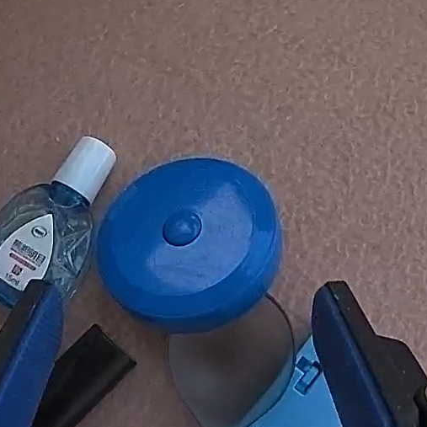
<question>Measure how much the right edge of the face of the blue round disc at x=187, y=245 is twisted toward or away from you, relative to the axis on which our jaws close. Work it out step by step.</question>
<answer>Normal (right, down, forward): x=-0.18, y=-0.49, z=-0.85
Line between the fingertips: x=1.00, y=0.00, z=0.06
Result: 13 degrees toward me</answer>
